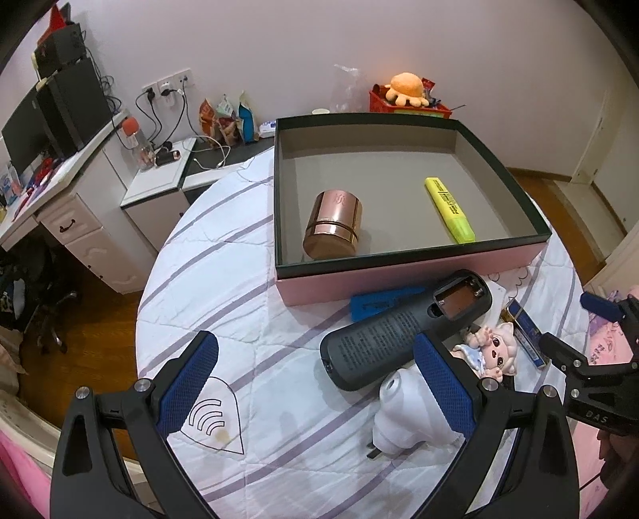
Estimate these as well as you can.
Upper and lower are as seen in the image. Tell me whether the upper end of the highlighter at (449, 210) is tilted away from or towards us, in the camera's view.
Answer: Away from us
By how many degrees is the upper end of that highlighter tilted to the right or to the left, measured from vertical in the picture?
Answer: 30 deg to the left
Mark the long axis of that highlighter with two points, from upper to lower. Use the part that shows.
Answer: (428, 176) and (468, 245)
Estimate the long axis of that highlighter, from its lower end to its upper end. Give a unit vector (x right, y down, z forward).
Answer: [-0.11, -0.82, 0.56]
